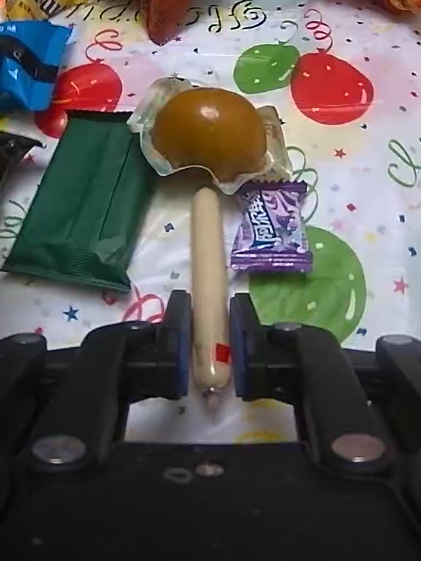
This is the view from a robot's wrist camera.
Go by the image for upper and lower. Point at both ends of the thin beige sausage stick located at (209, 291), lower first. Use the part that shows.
(214, 396) and (204, 186)
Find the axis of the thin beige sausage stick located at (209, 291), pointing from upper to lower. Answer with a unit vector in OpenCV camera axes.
(0.03, 0.66, -0.75)
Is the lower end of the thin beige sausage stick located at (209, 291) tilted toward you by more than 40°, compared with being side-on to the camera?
yes
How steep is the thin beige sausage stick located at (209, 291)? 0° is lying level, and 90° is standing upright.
23°
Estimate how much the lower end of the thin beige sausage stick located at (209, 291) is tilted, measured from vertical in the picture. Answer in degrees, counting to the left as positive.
-3
